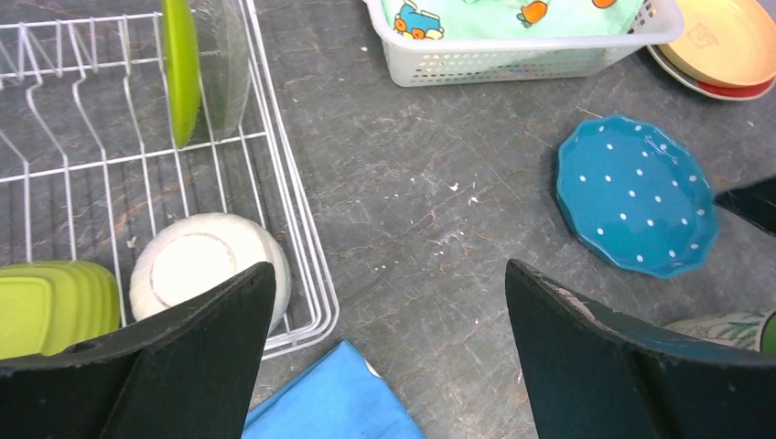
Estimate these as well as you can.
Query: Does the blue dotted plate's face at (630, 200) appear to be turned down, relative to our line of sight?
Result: No
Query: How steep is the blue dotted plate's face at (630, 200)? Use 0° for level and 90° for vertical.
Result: 1 degree
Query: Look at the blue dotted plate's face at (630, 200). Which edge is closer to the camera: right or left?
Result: The left edge
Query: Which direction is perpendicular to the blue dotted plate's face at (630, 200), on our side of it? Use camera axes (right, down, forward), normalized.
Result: (0.15, -0.34, -0.93)
